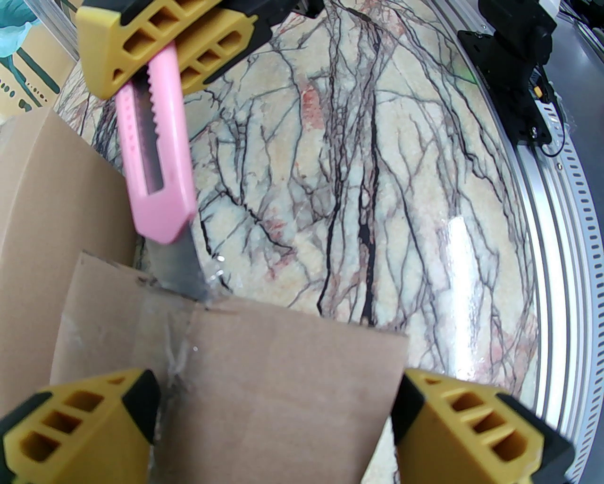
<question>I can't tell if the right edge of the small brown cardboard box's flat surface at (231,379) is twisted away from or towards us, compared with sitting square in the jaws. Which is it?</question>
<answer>towards</answer>
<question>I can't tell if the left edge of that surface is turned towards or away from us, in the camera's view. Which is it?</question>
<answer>away</answer>
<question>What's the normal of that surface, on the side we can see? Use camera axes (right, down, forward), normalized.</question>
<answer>x=-0.17, y=-0.34, z=-0.93</answer>
